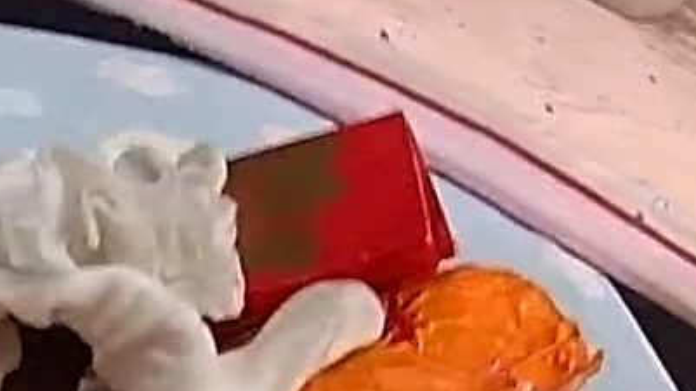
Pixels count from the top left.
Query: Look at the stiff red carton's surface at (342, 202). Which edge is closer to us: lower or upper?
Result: Lower.
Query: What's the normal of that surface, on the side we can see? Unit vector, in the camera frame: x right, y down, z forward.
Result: [-0.24, -0.69, -0.68]
